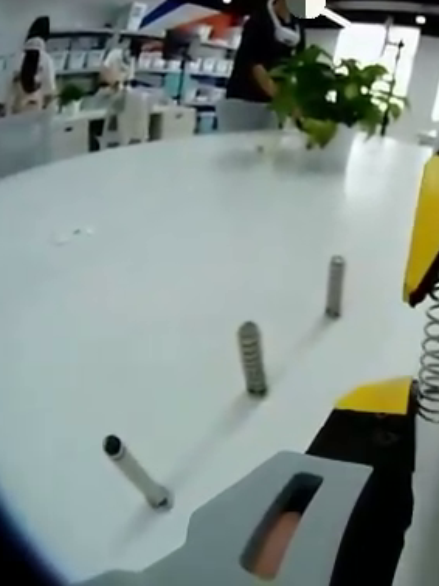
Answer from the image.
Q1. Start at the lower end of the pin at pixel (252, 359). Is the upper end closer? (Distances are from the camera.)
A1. Yes.

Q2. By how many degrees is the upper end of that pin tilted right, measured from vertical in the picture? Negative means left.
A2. -10

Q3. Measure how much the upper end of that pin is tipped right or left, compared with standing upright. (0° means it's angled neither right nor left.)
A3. Right by 1 deg.

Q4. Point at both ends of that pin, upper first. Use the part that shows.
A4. (246, 321) and (259, 396)

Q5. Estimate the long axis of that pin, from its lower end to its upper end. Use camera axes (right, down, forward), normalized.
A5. [-0.09, -0.83, -0.56]

